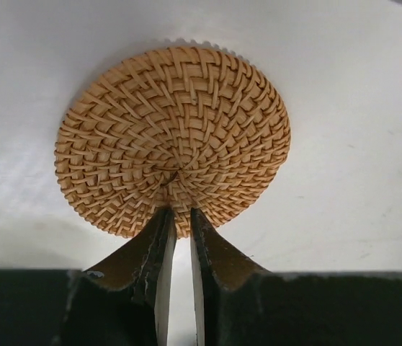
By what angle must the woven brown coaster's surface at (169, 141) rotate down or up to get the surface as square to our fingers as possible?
turn it down by 12 degrees

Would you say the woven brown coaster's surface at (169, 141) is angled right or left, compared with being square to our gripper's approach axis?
right

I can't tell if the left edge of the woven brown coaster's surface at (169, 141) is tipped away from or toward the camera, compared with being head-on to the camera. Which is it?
toward the camera

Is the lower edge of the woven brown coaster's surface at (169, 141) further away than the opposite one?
yes

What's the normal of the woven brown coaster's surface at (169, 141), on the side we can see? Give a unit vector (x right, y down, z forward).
[0.23, 0.61, -0.76]

